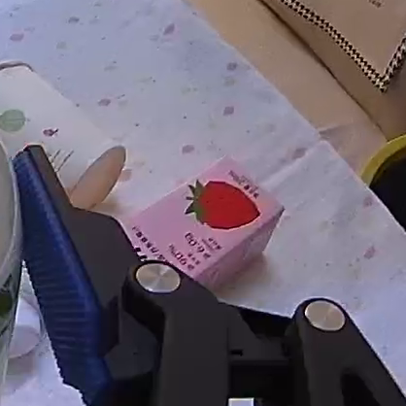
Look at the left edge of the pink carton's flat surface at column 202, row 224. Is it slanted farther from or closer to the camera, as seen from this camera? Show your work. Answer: Normal (right, down, forward): [0.20, -0.62, -0.75]
Result: closer to the camera
